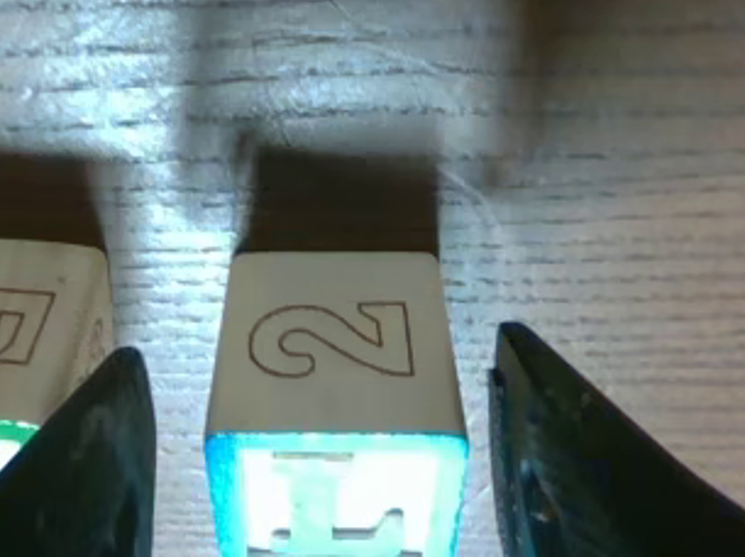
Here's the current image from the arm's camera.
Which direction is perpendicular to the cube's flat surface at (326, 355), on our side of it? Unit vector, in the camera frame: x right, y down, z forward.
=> x=0.04, y=-0.70, z=-0.71
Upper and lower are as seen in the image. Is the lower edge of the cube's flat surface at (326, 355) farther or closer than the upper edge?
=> closer
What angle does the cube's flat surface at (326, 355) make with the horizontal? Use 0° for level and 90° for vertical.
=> 87 degrees
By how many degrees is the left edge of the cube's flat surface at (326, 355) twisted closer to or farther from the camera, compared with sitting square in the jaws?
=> 1 degree farther
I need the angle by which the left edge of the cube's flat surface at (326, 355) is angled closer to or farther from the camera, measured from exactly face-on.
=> 1 degree closer
